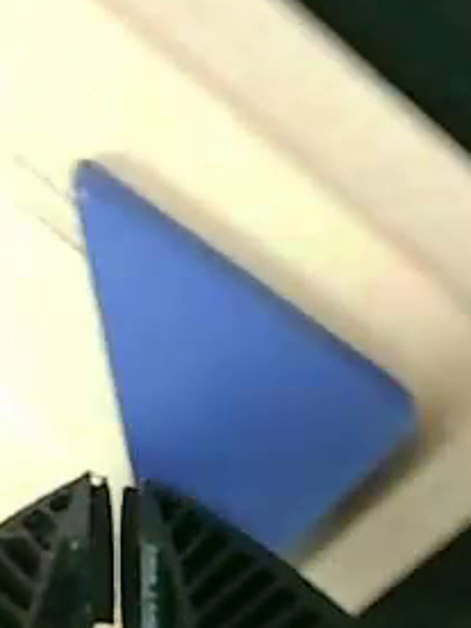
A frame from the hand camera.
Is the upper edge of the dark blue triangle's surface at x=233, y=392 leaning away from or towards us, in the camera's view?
Towards us.

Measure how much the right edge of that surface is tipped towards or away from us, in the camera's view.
Towards us by 2 degrees.

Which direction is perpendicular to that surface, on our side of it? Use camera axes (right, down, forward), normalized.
[-0.03, 0.42, -0.91]

